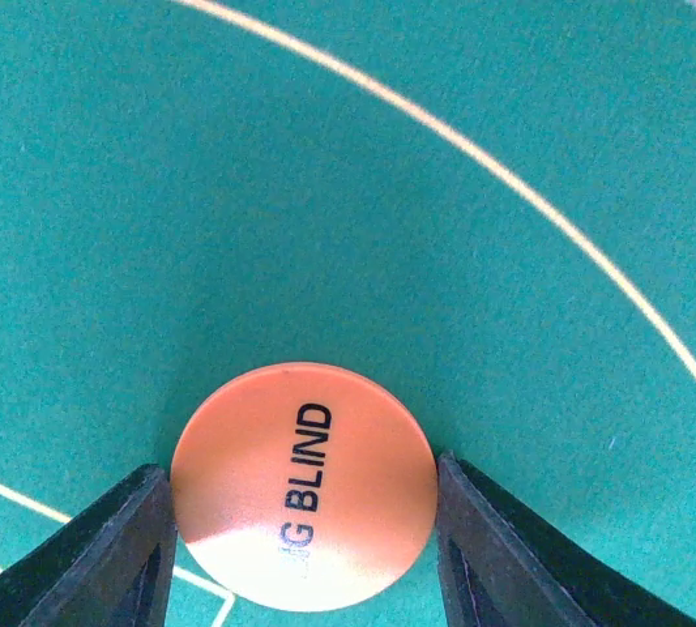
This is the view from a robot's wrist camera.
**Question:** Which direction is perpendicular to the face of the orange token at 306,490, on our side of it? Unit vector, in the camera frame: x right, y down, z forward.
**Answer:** x=0.08, y=0.15, z=-0.99

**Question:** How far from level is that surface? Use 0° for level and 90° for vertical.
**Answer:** 3 deg.

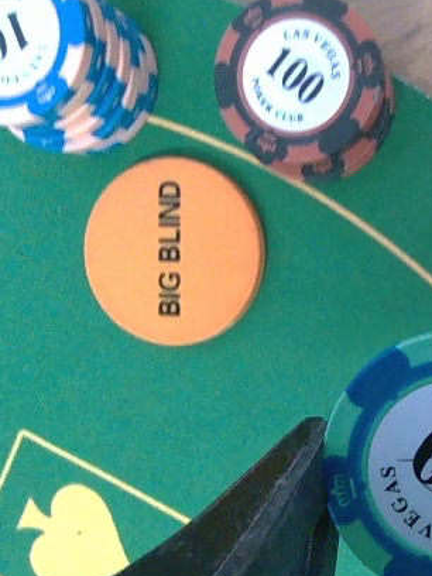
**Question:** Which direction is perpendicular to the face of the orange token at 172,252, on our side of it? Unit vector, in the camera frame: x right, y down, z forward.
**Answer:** x=-0.49, y=0.09, z=-0.87

